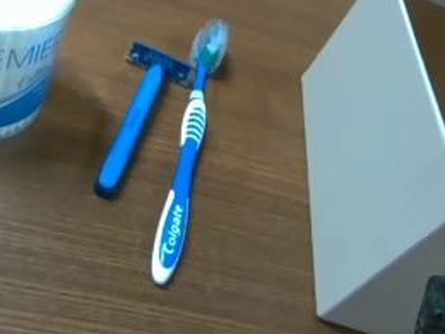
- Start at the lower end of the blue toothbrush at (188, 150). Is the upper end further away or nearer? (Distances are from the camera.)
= further away
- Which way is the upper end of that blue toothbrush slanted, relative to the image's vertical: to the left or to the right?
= right
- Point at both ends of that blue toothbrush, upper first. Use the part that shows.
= (213, 18) and (162, 286)
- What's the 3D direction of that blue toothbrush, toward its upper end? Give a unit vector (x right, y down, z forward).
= (0.10, -0.76, 0.65)
